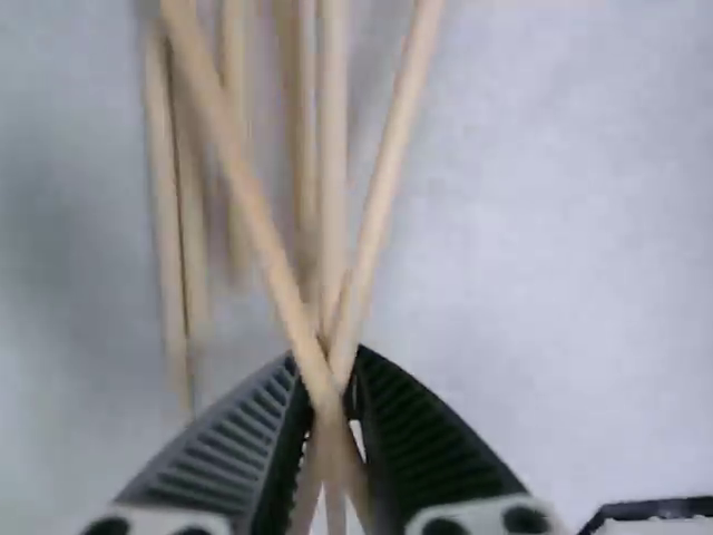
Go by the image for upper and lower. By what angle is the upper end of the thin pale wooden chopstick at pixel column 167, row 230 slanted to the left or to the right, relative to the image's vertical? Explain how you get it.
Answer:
Ends: upper column 151, row 27; lower column 182, row 419
Result: 4 degrees to the left
